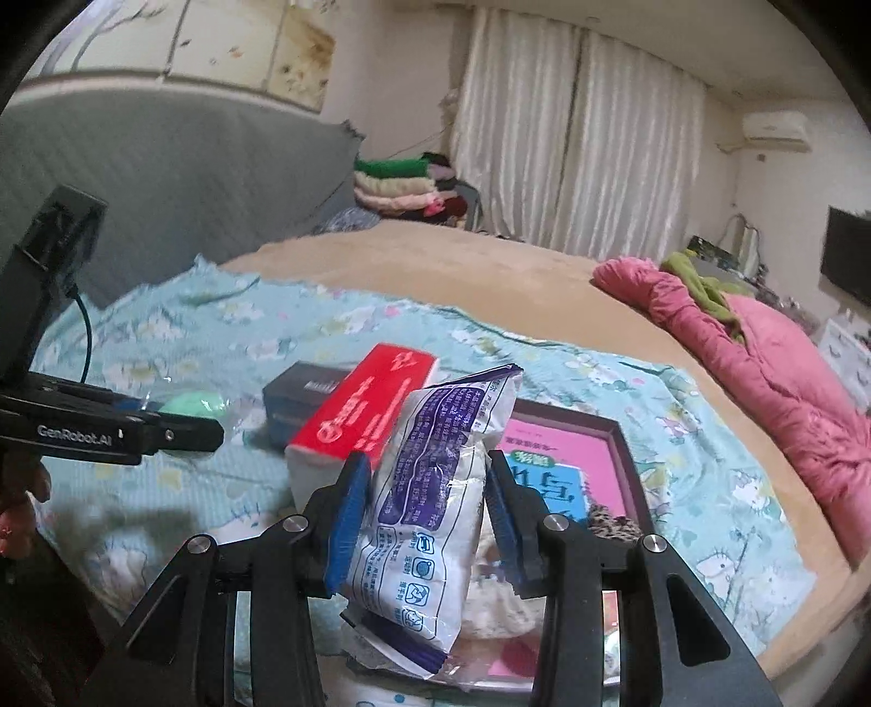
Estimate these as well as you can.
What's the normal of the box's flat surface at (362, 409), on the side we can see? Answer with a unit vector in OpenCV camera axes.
[0.12, -0.89, -0.44]
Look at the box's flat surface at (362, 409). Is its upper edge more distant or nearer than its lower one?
more distant
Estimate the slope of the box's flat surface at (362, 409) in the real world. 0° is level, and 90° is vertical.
3°
